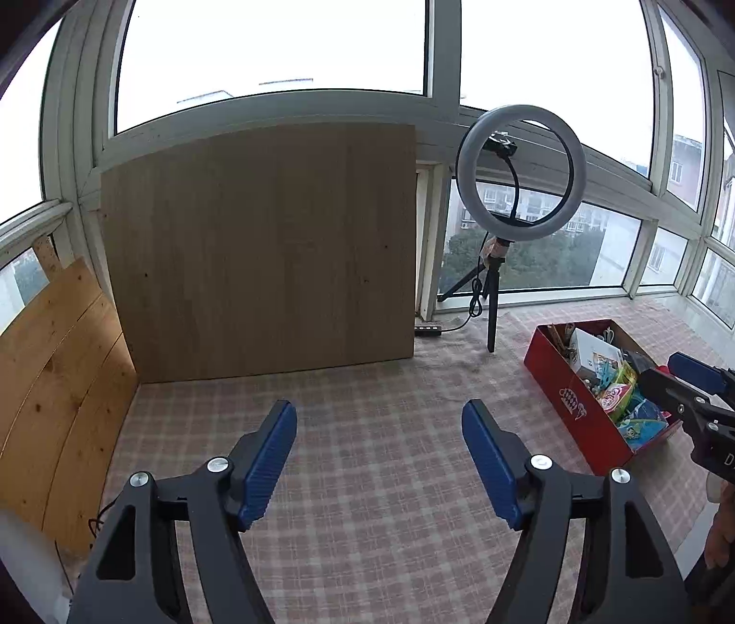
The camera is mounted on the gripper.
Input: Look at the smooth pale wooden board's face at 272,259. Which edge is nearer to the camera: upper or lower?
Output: the upper edge
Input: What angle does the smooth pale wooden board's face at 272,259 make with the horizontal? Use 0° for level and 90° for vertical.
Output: 78°
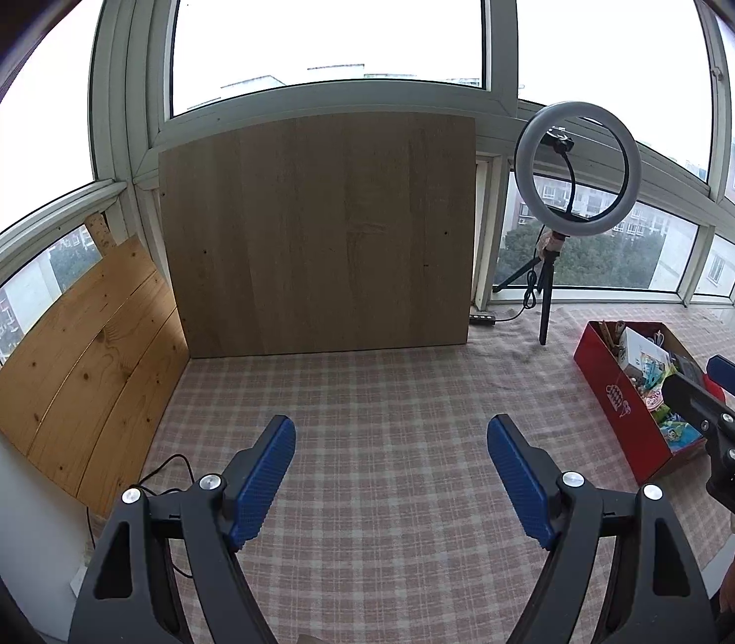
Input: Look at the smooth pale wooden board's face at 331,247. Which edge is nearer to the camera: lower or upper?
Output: the upper edge
